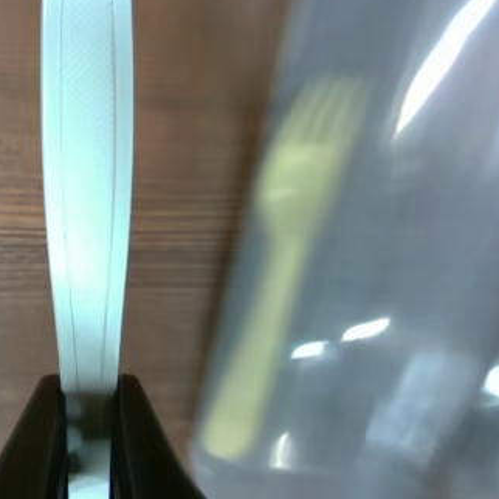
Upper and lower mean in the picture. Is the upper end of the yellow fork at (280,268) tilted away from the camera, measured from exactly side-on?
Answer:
No.
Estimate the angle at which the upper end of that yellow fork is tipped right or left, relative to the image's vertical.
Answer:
Right by 16 degrees.
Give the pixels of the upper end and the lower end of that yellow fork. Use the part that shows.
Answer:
(333,74) and (225,460)
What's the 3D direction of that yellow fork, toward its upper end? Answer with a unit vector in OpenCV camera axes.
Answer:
(0.23, -0.92, -0.32)
